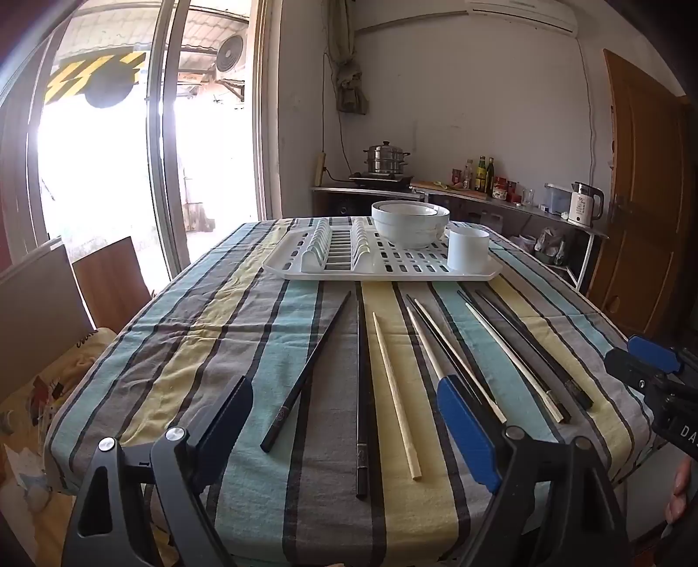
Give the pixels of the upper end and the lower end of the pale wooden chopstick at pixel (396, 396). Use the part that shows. (373, 312) and (417, 479)
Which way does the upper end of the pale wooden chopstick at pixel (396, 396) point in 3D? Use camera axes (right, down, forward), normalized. [-0.07, -0.43, 0.90]
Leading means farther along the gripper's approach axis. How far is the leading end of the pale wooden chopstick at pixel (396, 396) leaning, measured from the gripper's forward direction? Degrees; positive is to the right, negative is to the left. -3
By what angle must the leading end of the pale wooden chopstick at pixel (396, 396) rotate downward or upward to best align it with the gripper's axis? turn it 15 degrees down
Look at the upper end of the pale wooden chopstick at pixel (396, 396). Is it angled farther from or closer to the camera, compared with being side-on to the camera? farther
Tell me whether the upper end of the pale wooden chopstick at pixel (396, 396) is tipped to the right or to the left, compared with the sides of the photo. left
